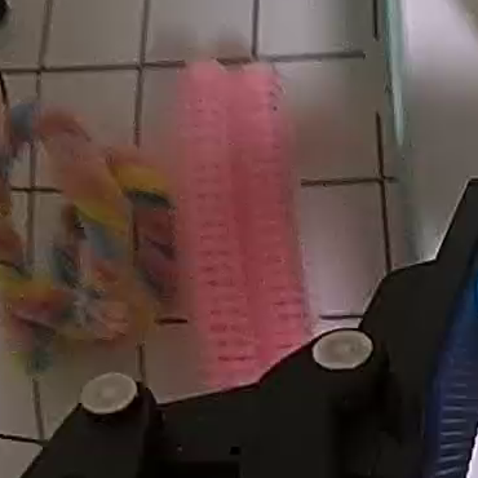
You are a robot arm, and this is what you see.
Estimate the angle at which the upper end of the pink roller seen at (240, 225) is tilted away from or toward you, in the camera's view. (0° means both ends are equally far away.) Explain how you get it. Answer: Ends: upper (232, 62); lower (260, 386)
Axis, lower to upper (right, down, forward): [-0.06, -0.98, 0.17]
Result: 11° away
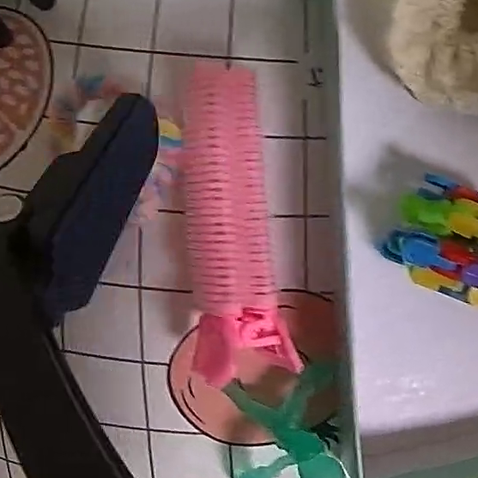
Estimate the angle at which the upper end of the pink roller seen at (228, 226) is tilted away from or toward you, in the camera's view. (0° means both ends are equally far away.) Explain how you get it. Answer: Ends: upper (221, 62); lower (244, 386)
Axis, lower to upper (right, down, forward): [-0.05, -1.00, -0.07]
Result: 3° toward
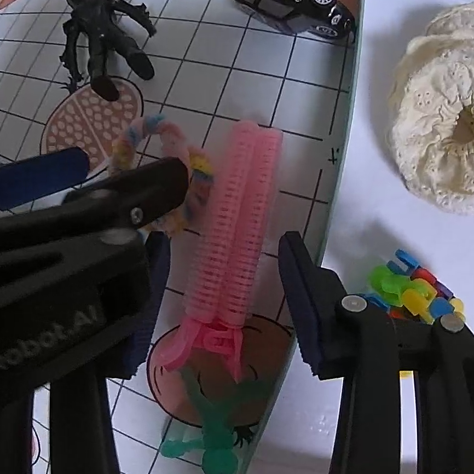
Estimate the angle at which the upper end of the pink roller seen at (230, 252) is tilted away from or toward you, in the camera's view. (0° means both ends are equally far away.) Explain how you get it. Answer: Ends: upper (260, 124); lower (198, 378)
Axis, lower to upper (right, down, forward): [0.23, -0.97, 0.05]
Result: 0°
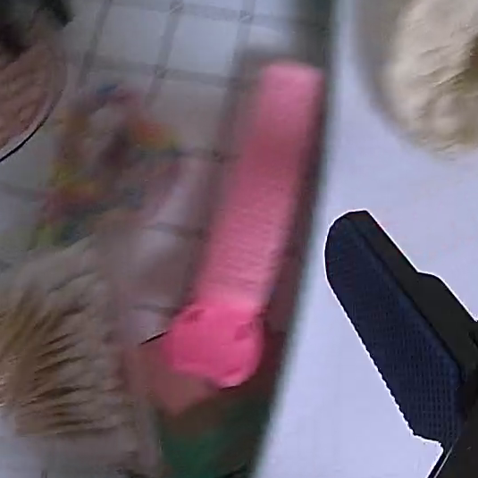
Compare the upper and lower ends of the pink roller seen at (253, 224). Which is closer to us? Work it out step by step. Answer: Ends: lower (200, 381); upper (294, 62)
Axis, upper to lower (right, down, forward): [-0.27, 0.95, -0.17]
Result: lower
